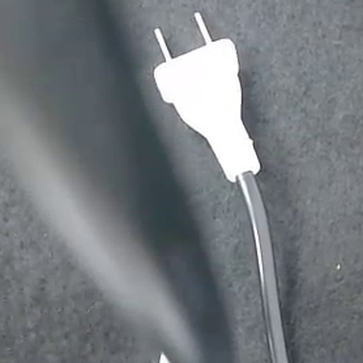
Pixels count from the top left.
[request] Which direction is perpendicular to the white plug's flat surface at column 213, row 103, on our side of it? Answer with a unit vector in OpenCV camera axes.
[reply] x=-0.12, y=-0.20, z=-0.97
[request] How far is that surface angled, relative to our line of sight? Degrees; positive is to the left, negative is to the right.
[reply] 4
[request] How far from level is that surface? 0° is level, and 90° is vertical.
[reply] 0°
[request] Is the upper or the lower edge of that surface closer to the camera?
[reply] lower
